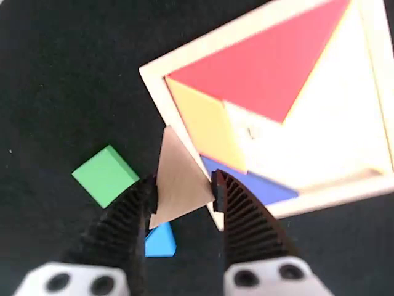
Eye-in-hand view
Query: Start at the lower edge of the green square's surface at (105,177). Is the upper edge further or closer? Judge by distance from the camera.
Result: closer
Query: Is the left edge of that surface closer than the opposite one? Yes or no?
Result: no
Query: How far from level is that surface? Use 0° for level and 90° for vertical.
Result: 1 deg
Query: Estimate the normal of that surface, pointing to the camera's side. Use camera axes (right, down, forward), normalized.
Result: [-0.12, 0.42, -0.90]
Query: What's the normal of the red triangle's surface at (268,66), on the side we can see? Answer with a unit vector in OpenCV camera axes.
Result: [-0.12, 0.42, -0.90]
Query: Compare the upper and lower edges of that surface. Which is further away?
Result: the lower edge
